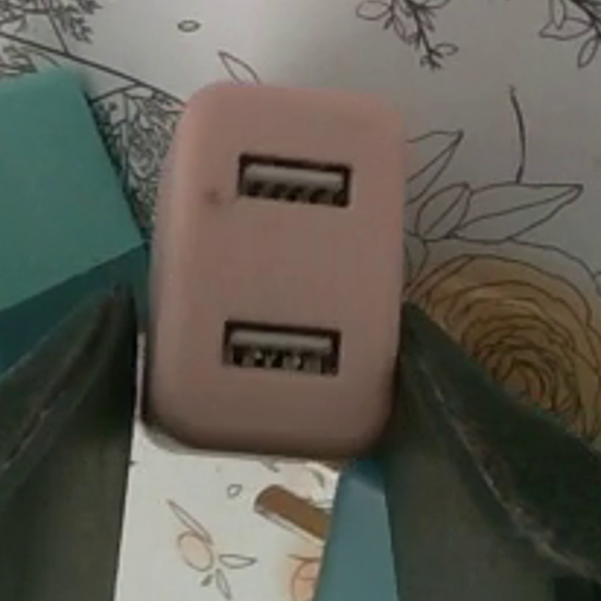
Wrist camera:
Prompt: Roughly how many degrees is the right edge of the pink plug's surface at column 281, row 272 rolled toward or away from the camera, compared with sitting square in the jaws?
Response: Away from the camera by 7 deg

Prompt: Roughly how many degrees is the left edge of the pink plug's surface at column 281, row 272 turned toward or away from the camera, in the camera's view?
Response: Toward the camera by 8 deg

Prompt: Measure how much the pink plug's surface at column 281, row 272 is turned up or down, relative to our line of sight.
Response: Up by 3 deg

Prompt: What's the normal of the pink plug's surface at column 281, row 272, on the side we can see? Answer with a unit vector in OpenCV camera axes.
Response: [0.15, -0.02, -0.99]

